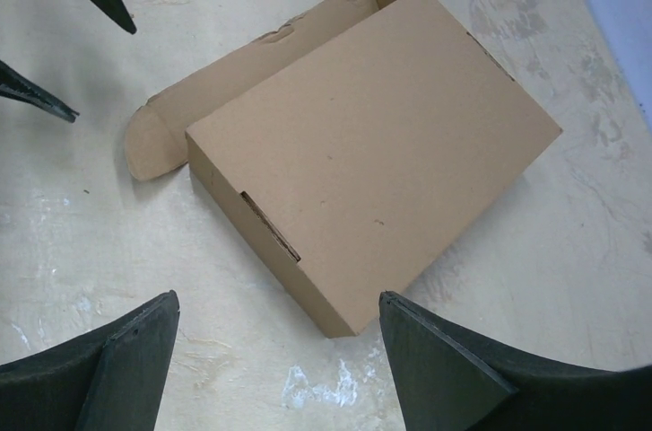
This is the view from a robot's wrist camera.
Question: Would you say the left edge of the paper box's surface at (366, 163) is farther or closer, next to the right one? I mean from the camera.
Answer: Closer

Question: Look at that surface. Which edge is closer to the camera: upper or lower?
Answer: The lower edge

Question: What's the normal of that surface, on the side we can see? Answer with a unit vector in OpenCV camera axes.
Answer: x=0.27, y=-0.31, z=-0.91

